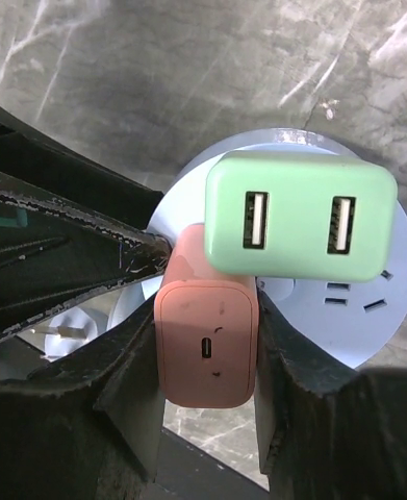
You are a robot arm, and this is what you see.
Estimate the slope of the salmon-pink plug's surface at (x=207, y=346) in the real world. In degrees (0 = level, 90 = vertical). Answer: 18 degrees.
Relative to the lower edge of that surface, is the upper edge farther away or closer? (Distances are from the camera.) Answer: Closer.
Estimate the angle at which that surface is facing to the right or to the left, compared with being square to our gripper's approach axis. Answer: To the left by 3 degrees.
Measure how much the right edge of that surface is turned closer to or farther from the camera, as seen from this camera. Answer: Closer to the camera by 7 degrees.
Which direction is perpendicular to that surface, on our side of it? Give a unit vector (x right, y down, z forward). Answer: x=-0.11, y=0.37, z=-0.92
